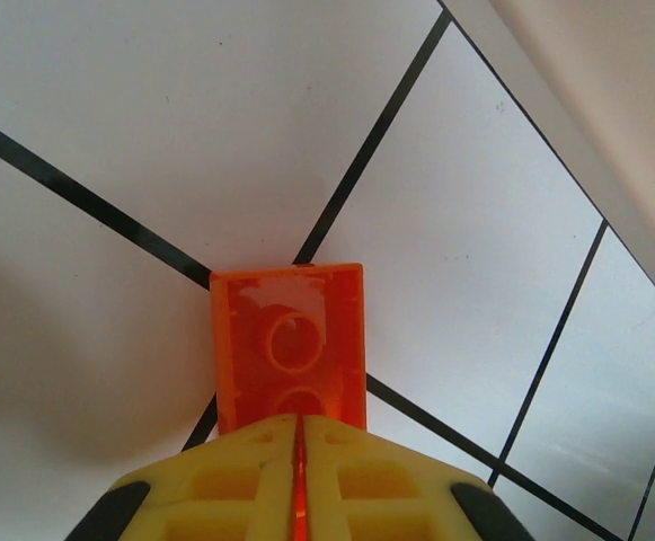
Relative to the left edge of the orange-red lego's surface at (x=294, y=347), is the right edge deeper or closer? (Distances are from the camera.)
deeper

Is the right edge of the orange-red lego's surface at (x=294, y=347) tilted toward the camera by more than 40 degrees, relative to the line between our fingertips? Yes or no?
no

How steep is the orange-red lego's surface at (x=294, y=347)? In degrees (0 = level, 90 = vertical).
5 degrees

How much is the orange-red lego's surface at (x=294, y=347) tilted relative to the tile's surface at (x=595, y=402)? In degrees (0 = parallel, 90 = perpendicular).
5 degrees

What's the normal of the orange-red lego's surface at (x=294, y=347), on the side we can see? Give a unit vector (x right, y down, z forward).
(0.44, 0.07, -0.89)

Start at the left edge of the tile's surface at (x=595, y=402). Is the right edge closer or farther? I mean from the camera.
farther

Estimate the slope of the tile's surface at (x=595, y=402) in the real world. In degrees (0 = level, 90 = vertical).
0 degrees

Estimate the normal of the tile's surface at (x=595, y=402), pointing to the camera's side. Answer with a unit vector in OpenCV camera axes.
(0.52, 0.06, -0.85)

